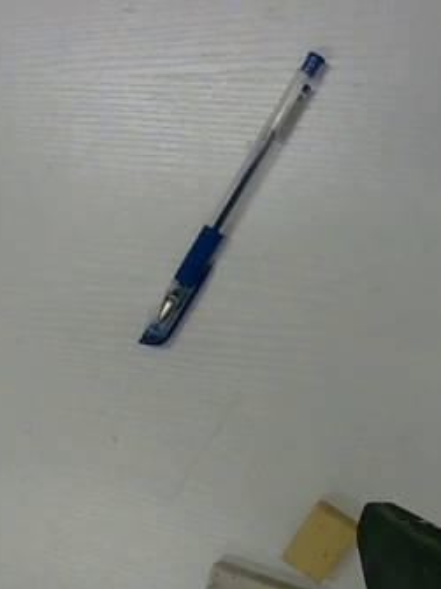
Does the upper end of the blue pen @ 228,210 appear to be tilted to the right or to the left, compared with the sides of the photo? Right.
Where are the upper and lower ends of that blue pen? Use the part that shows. 318,53 and 149,348
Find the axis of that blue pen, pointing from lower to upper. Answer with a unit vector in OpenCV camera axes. [0.51, -0.85, -0.12]
